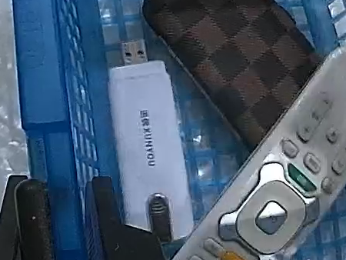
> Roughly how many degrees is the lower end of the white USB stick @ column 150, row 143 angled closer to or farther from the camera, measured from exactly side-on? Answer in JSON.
{"direction": "closer", "degrees": 9}
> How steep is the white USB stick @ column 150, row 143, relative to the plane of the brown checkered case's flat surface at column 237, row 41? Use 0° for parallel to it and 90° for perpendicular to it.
1°
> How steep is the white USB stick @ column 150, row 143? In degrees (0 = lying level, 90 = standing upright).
1°
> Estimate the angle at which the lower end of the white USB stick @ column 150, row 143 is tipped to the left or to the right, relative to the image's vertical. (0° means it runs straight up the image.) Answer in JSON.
{"direction": "right", "degrees": 7}
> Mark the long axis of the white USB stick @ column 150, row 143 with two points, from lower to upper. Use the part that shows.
column 160, row 242 and column 137, row 44
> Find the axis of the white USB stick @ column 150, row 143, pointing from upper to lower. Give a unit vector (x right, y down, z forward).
x=0.13, y=0.98, z=-0.17
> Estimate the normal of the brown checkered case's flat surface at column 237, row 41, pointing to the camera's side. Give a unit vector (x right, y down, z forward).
x=0.22, y=-0.17, z=-0.96
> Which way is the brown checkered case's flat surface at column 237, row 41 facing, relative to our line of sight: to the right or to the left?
Right
